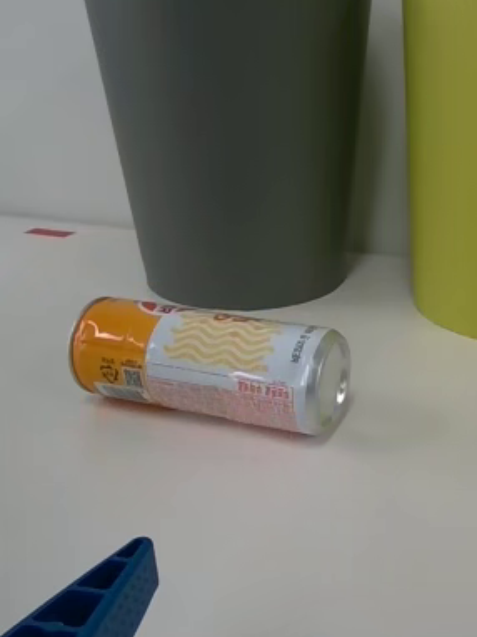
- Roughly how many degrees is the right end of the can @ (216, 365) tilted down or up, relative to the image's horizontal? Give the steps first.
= Ends: right (347, 394); left (71, 333)
Result: down by 13 degrees
